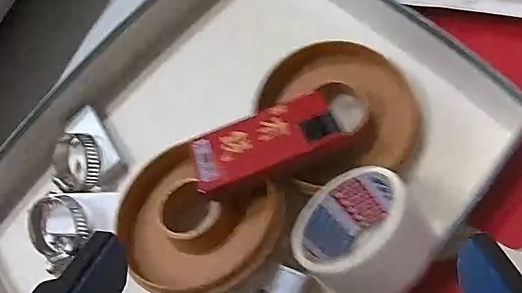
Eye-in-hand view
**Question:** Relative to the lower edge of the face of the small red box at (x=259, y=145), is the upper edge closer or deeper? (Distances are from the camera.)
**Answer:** Deeper

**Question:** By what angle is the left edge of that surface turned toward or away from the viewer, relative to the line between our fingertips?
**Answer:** 10 deg away from the viewer

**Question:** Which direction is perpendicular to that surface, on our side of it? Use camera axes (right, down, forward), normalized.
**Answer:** [-0.22, -0.52, -0.83]

